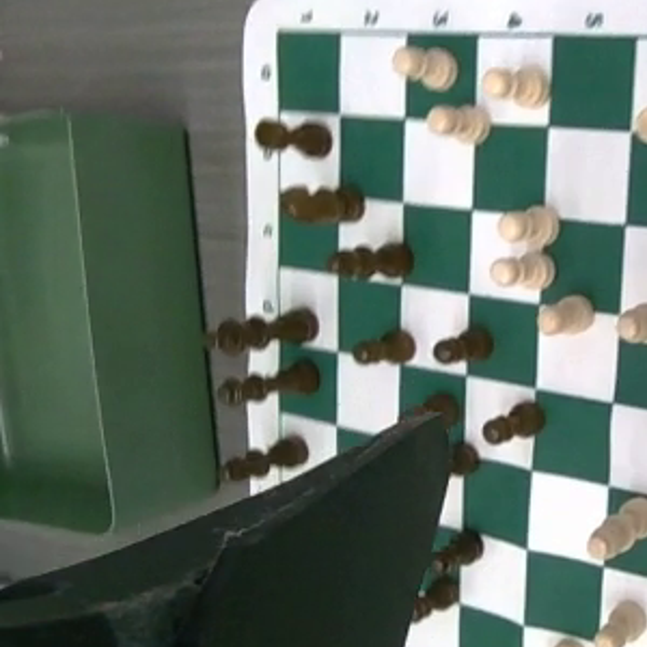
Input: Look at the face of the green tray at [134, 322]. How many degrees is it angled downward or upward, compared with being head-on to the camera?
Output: 2° downward.
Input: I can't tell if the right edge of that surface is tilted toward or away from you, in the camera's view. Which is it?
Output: Away from me.
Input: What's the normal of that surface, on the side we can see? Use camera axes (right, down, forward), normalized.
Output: (0.72, 0.03, -0.69)
